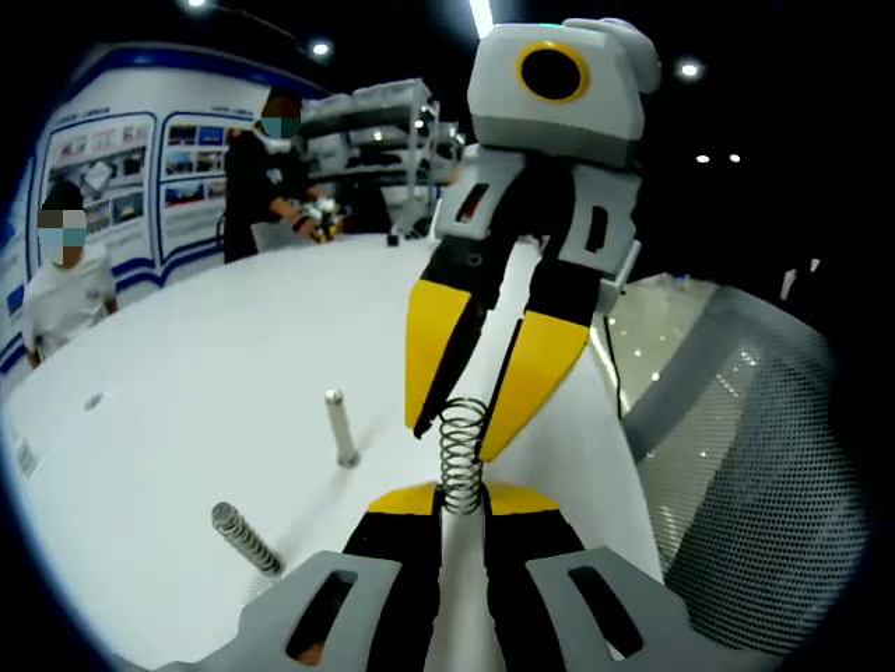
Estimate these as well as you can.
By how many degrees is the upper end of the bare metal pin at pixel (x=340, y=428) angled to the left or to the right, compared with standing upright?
Left by 1 degree
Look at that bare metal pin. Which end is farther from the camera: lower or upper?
Lower
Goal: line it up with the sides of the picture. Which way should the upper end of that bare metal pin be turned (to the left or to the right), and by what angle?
Turn it right by 14 degrees
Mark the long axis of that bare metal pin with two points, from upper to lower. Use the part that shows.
(x=331, y=389) and (x=351, y=467)
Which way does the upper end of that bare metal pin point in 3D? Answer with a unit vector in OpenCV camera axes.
(0.03, -0.91, -0.42)
